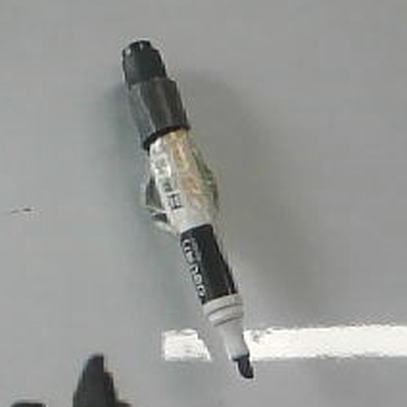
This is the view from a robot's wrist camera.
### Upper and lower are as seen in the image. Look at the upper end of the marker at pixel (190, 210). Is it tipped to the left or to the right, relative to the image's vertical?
To the left.

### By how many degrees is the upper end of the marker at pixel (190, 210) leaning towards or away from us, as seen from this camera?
Away from us by 15°.

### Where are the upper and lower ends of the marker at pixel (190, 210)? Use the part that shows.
(135, 41) and (245, 378)

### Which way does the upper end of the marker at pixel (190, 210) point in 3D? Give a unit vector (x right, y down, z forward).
(-0.31, -0.92, 0.25)

